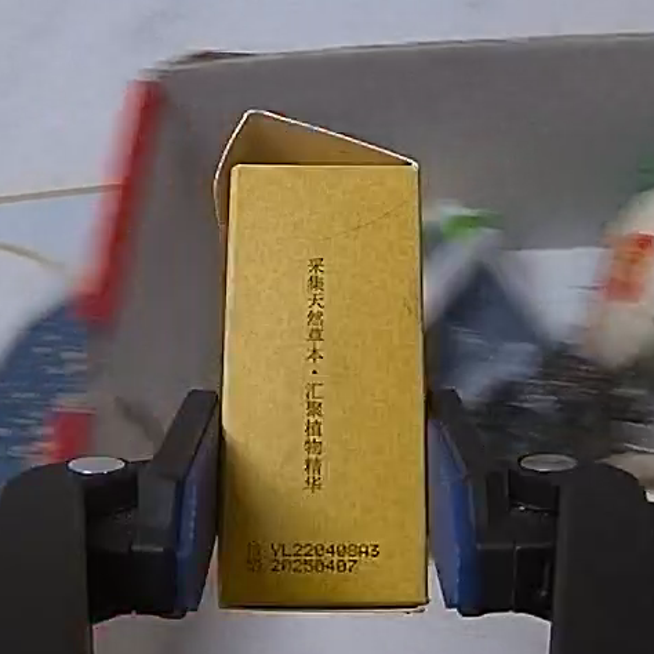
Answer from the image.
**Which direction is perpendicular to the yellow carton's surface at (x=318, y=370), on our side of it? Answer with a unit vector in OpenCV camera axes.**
(0.01, -0.23, -0.97)

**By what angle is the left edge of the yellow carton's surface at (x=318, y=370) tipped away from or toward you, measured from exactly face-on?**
0°

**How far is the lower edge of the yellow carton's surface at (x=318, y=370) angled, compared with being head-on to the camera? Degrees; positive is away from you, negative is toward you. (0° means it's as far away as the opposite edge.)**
-11

